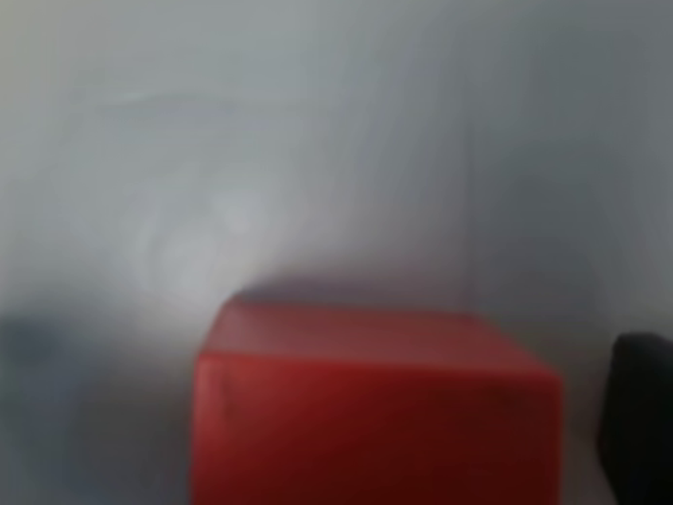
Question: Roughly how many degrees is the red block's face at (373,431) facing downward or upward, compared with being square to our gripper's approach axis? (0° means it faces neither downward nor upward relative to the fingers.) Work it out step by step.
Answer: Normal (right, down, forward): [0.02, 0.07, -1.00]
Fingers: [-0.13, -0.46, 0.88]
Result: 24 degrees upward.

